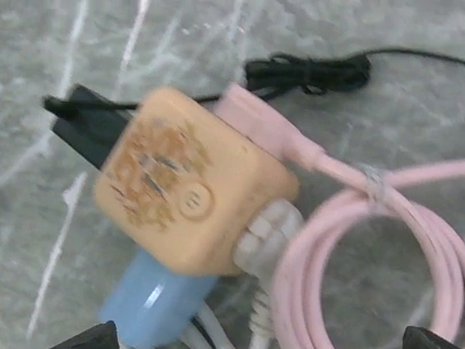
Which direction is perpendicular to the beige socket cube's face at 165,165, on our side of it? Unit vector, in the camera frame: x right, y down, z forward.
x=-0.36, y=-0.17, z=-0.92
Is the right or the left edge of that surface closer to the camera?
Right
